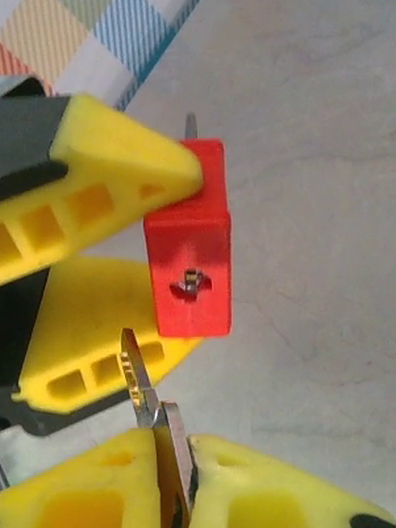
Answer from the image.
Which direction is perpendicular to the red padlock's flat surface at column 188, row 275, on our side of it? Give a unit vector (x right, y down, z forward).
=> [0.06, 0.58, -0.81]
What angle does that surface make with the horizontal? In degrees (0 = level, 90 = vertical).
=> 79°
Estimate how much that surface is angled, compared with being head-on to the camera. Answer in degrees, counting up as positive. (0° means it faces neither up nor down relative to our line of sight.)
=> -37
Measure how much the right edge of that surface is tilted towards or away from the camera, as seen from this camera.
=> 3° away
